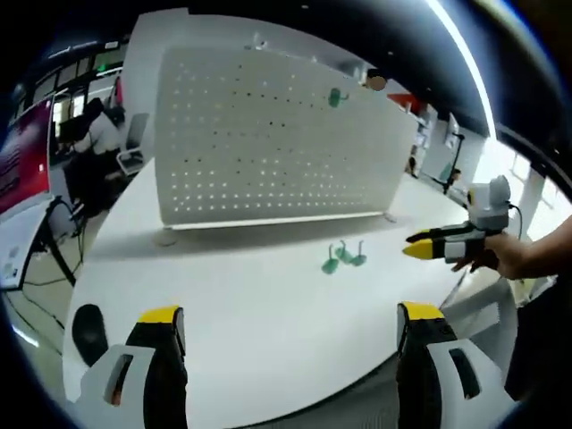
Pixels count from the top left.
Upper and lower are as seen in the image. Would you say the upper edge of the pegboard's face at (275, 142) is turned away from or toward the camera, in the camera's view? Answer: Toward the camera
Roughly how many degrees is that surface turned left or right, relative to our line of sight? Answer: 20° right
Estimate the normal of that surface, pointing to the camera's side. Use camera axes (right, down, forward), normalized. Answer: x=0.38, y=0.52, z=-0.76
